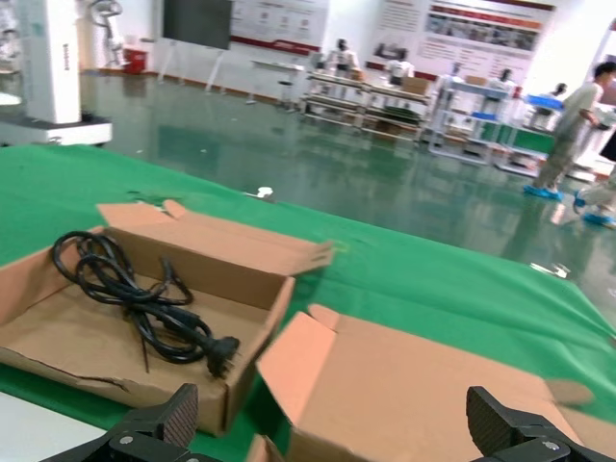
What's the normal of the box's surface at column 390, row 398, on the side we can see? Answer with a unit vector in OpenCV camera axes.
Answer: (0.24, -0.95, -0.20)
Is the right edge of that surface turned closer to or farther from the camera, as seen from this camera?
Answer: farther
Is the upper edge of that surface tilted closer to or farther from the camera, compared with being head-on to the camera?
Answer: farther
